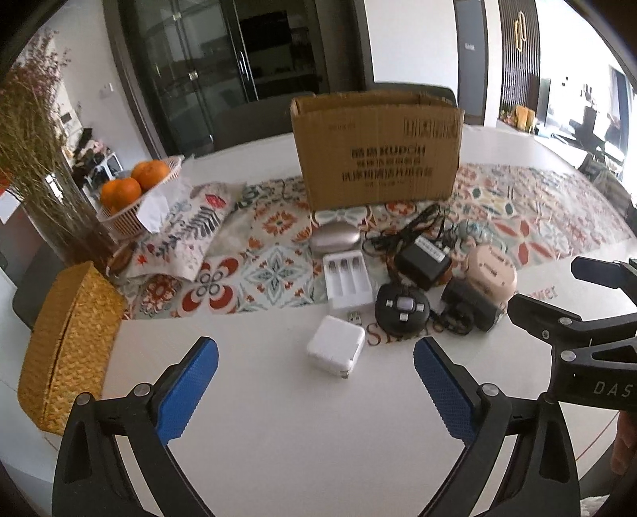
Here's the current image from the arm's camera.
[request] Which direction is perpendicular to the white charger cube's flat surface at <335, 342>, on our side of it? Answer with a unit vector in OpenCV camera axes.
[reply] [-0.13, -0.69, -0.72]
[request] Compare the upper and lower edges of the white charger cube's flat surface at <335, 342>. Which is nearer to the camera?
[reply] lower
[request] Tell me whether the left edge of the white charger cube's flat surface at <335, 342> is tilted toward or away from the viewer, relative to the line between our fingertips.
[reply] away
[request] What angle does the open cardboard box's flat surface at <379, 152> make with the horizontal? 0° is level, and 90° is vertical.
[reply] 89 degrees
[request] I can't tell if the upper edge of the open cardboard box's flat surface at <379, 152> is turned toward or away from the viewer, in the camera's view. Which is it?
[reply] toward
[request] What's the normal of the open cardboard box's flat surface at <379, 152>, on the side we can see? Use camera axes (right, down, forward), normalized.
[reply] [0.07, 0.74, -0.66]
